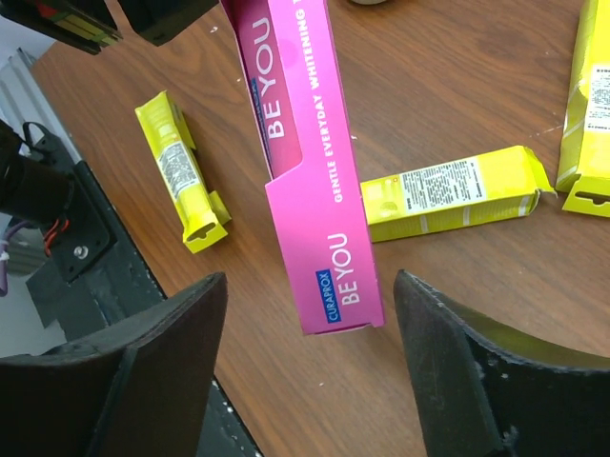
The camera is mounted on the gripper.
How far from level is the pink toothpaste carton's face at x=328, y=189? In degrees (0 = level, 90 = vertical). 37 deg
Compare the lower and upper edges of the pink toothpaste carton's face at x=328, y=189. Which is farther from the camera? lower
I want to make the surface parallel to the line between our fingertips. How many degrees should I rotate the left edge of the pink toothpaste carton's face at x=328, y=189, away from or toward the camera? turn it toward the camera by 1 deg
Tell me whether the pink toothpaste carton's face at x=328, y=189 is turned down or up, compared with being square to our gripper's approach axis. up
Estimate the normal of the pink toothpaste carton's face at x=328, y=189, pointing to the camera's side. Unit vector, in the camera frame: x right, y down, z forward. x=-0.04, y=0.28, z=-0.96
